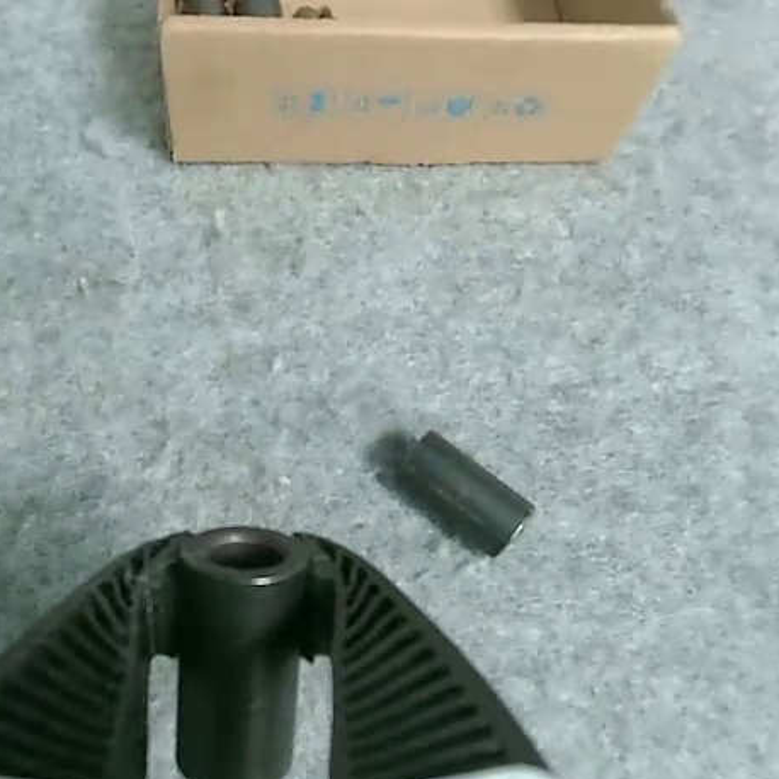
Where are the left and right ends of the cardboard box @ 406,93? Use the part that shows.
164,93 and 671,92
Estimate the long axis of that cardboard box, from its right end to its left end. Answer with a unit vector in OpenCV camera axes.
x=-0.98, y=0.03, z=-0.22
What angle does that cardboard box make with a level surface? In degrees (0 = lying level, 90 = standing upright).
1 degree
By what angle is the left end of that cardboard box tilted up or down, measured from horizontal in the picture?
0 degrees
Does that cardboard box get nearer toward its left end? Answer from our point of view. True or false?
true
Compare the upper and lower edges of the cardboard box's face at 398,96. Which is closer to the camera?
the upper edge
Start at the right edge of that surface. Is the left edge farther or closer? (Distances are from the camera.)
closer
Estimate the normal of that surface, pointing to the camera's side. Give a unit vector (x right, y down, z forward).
x=0.12, y=0.89, z=-0.44
